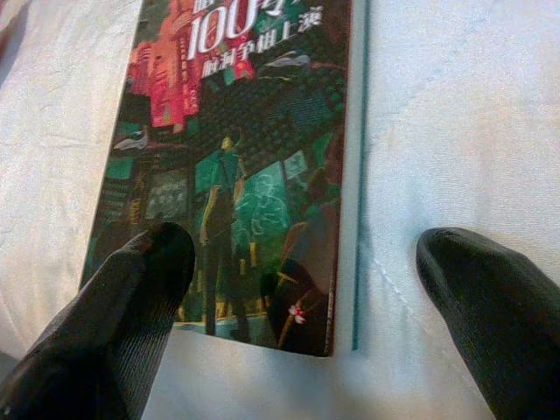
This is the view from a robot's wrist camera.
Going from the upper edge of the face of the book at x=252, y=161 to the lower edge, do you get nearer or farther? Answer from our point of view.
nearer

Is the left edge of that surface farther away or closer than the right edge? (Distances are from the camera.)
farther away

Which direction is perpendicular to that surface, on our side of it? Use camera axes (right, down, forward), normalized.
(-0.56, -0.22, -0.80)

